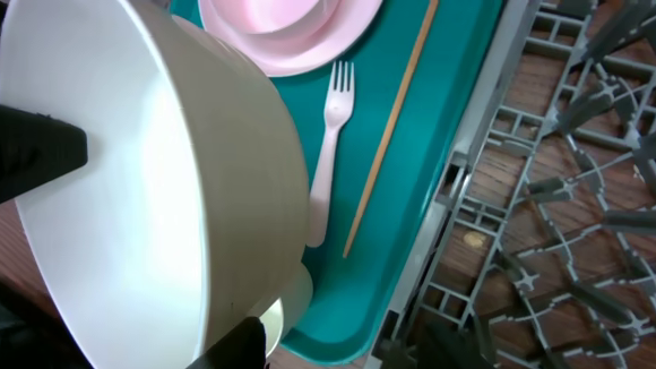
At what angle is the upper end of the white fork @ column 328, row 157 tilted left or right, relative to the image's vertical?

Right by 11 degrees

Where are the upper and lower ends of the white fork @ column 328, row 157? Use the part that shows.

column 346, row 62 and column 311, row 247

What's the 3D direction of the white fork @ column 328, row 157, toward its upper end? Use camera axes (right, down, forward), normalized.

[0.19, -0.98, 0.02]

